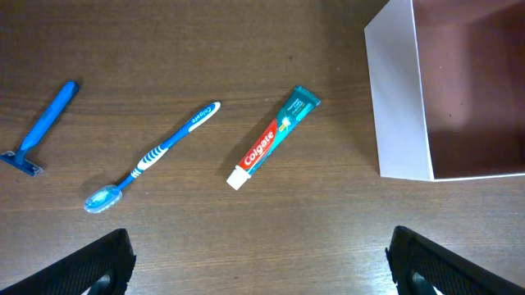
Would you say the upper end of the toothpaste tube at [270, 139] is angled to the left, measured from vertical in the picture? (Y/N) N
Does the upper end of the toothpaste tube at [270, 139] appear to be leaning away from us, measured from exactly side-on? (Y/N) Y
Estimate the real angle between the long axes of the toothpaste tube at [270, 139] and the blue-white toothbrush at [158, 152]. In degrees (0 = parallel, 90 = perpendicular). 9°.
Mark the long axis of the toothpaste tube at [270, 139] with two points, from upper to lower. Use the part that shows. [310, 91] and [231, 186]
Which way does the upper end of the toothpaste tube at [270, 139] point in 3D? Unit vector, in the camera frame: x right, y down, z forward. [0.63, -0.76, 0.17]
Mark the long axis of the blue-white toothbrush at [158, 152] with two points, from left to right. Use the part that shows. [89, 213] and [218, 101]
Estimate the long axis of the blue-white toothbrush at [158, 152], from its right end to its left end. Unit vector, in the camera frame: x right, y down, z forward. [-0.74, 0.67, -0.10]
